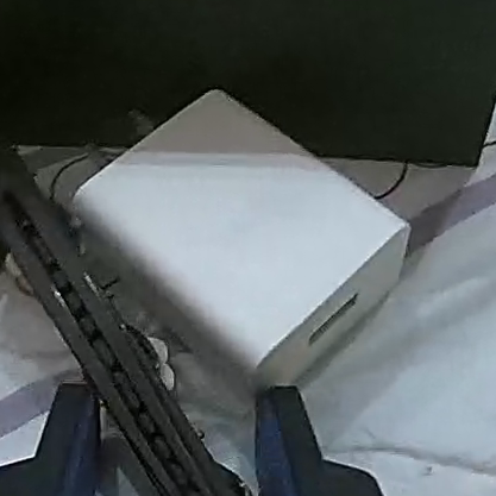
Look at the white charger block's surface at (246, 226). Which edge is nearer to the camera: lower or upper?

The lower edge

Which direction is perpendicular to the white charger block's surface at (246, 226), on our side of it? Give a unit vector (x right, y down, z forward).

(0.00, -0.60, -0.80)

